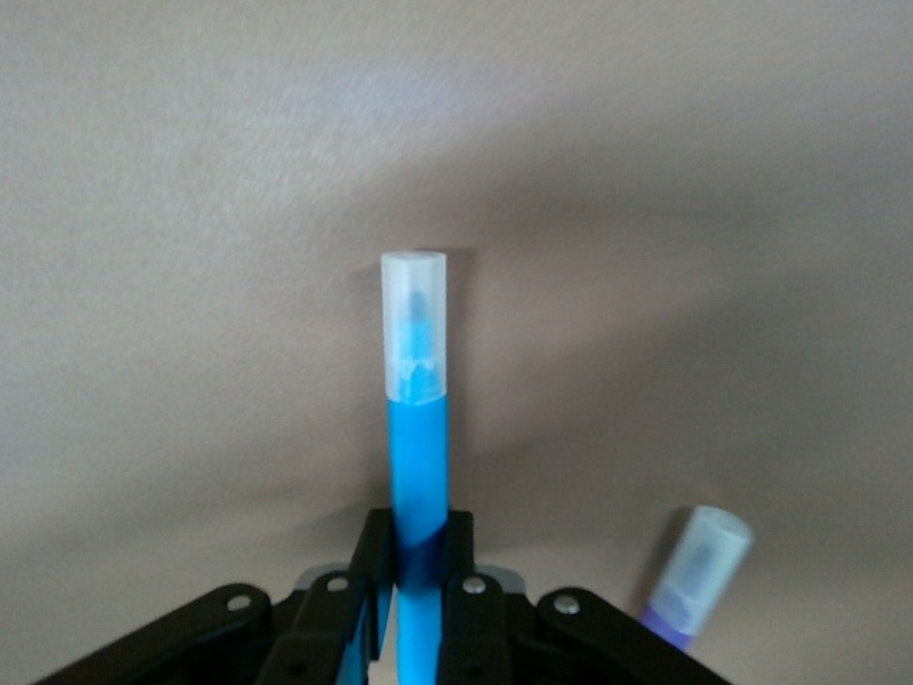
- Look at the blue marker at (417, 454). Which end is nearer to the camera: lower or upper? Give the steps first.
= Ends: upper (415, 253); lower (420, 684)
Axis, lower to upper (right, down, forward): x=0.01, y=-0.98, z=-0.22
Result: The upper end.
